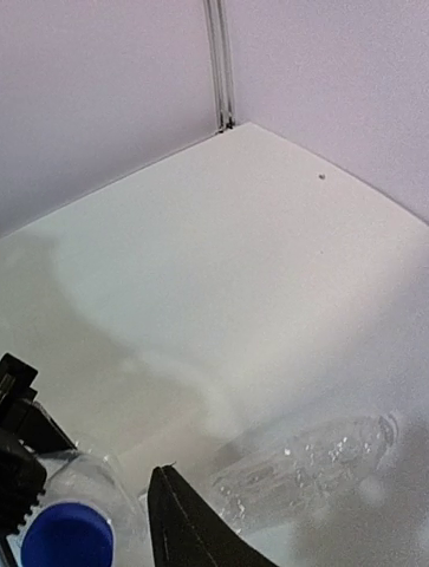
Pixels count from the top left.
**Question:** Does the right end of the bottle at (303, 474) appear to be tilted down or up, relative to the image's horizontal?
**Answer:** up

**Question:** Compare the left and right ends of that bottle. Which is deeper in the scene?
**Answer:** right

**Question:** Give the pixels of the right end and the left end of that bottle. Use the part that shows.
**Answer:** (398, 425) and (204, 511)

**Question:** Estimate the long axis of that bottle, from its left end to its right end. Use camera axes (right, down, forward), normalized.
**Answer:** x=0.92, y=-0.29, z=0.28

